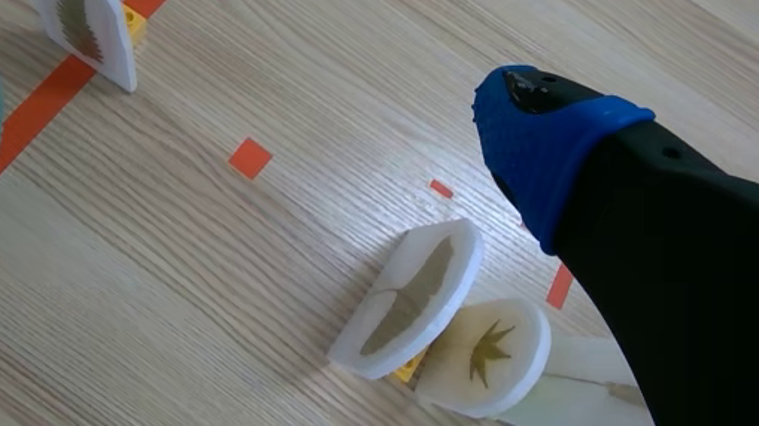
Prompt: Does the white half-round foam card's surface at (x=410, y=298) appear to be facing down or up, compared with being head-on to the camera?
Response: up

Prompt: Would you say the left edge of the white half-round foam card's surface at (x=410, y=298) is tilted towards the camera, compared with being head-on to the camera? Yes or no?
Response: no

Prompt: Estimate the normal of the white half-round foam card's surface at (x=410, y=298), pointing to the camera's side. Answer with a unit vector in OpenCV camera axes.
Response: [-0.74, -0.64, -0.23]

